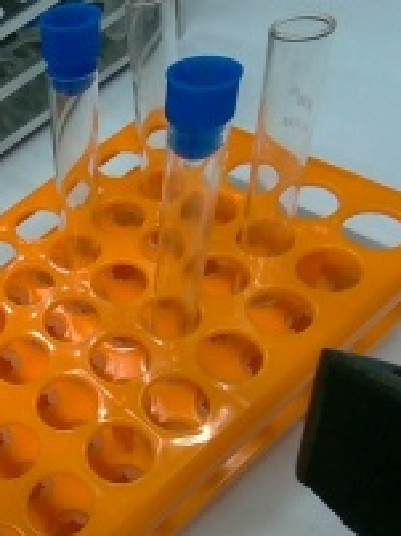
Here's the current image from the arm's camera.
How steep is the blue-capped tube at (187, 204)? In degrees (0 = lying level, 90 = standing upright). 85 degrees
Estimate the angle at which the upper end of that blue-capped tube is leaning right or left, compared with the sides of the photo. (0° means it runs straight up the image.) 8 degrees right
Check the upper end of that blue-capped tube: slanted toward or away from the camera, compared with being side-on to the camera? Toward
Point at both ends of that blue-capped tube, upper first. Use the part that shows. (207, 56) and (168, 339)
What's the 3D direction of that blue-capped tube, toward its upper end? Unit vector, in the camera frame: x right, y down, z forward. [0.11, -0.69, -0.71]
